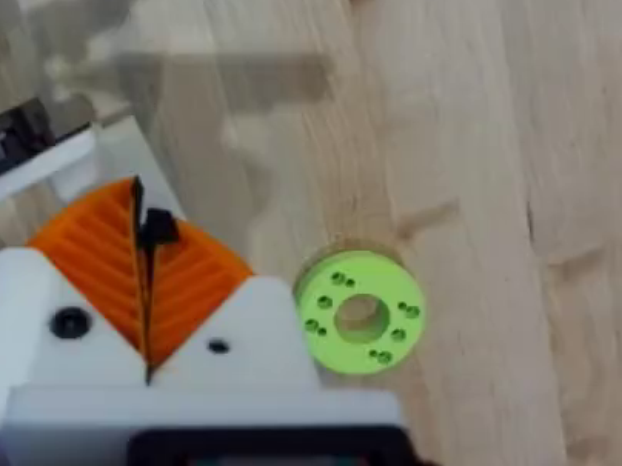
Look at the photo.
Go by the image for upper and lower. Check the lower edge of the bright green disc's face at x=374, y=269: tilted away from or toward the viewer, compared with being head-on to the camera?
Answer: away from the viewer
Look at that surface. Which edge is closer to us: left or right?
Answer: the left edge
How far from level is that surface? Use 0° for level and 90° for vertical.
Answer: 1°
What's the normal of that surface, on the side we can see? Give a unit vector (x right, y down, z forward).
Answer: x=0.25, y=0.27, z=-0.93
